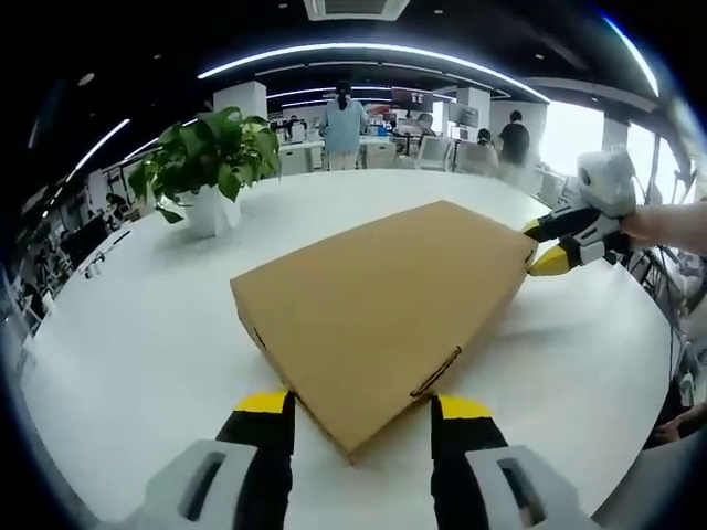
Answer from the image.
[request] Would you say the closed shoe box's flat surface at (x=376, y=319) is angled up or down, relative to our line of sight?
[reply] Up.
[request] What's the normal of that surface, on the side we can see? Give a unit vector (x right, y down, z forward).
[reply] [-0.02, -0.81, -0.58]
